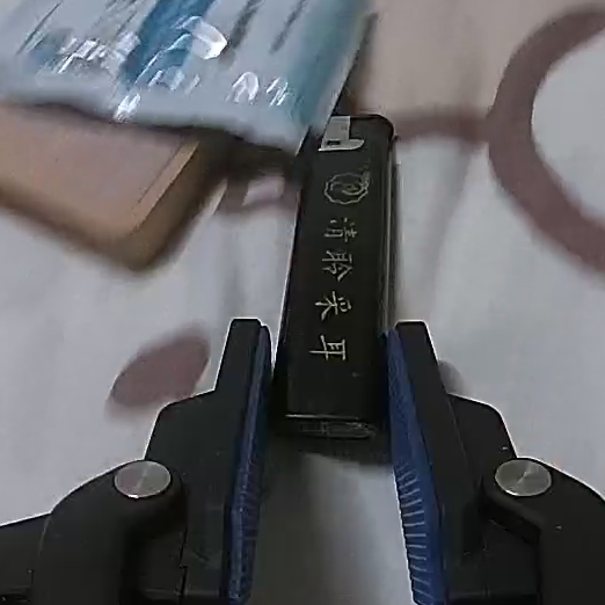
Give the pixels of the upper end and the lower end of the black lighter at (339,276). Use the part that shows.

(351,114) and (326,438)

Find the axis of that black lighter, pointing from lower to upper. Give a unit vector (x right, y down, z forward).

(0.10, -0.82, 0.57)

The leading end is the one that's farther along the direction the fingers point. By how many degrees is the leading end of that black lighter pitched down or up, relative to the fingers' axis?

Up by 29°.

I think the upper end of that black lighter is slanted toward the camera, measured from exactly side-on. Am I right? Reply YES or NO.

NO

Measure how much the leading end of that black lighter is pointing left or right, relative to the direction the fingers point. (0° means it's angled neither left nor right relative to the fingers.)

Right by 5°.

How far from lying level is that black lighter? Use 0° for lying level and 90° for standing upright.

4°.

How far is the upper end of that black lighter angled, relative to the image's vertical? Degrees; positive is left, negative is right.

-4

